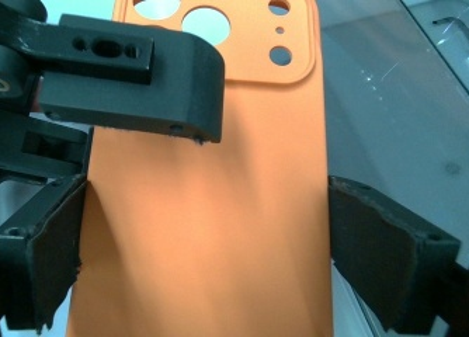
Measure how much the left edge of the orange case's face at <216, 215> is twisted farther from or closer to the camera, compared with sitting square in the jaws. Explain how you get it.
Normal (right, down, forward): [0.17, -0.17, -0.97]
Line between the fingertips: [0.98, 0.01, 0.20]
Result: Farther by 2°
